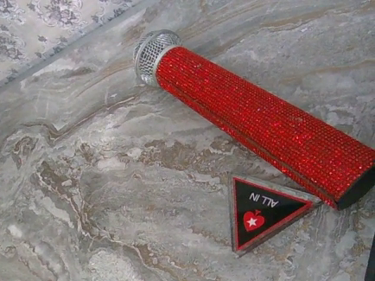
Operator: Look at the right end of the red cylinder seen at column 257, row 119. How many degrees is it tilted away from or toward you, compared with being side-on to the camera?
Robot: toward by 32 degrees
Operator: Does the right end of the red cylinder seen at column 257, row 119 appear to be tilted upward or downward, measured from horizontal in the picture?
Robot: down
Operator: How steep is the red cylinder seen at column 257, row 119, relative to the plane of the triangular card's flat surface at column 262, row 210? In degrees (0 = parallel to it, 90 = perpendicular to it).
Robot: 2 degrees
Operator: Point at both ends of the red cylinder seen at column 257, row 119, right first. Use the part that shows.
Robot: column 368, row 190 and column 161, row 57
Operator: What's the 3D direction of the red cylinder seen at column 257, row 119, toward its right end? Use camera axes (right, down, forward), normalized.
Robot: x=0.62, y=0.53, z=-0.58
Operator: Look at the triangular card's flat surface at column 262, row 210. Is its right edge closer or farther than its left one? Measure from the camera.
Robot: closer
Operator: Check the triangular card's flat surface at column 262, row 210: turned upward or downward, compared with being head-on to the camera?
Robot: up
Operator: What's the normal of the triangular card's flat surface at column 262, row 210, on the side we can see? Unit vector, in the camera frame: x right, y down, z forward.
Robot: x=-0.44, y=-0.42, z=-0.79
